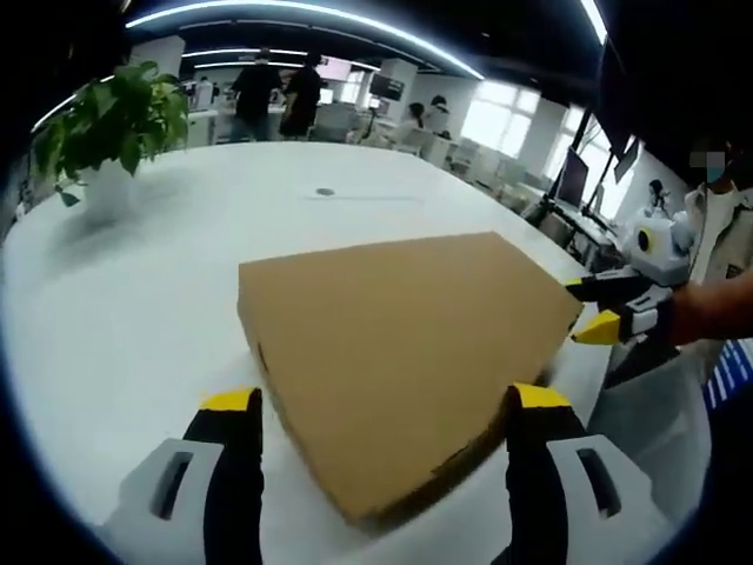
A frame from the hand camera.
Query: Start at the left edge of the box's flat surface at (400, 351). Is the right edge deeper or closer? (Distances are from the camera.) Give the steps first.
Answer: Normal (right, down, forward): x=0.20, y=-0.76, z=-0.62
Result: Deeper
